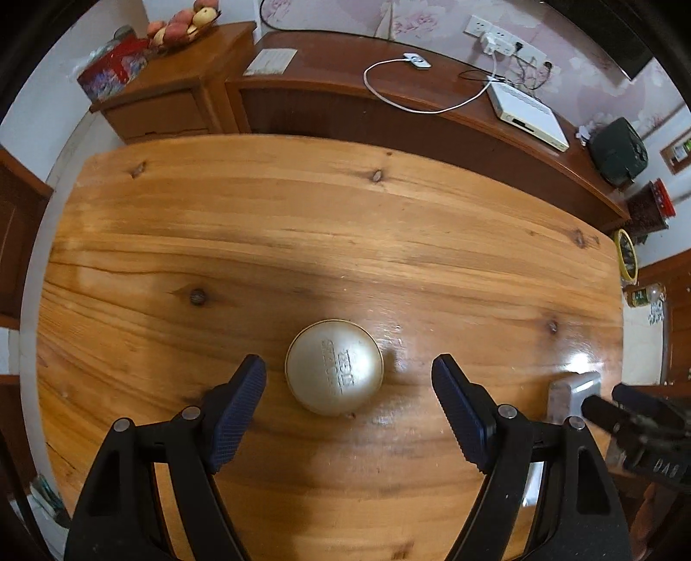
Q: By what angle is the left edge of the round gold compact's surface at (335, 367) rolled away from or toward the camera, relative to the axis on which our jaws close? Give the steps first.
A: Normal (right, down, forward): x=0.13, y=-0.22, z=-0.97
Line between the fingertips: x=1.00, y=0.01, z=0.01
Result: toward the camera by 7°
